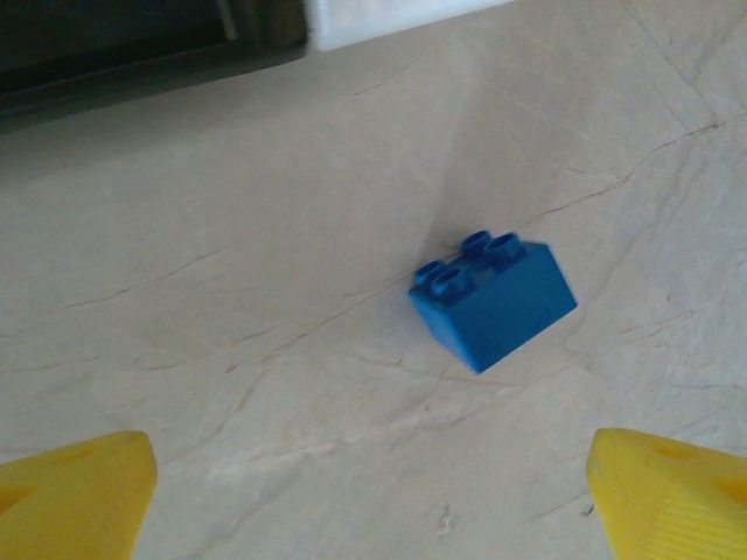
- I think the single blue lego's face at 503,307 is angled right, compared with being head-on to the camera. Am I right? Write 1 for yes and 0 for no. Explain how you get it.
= Normal (right, down, forward): x=0.19, y=0.12, z=-0.98
Result: 1
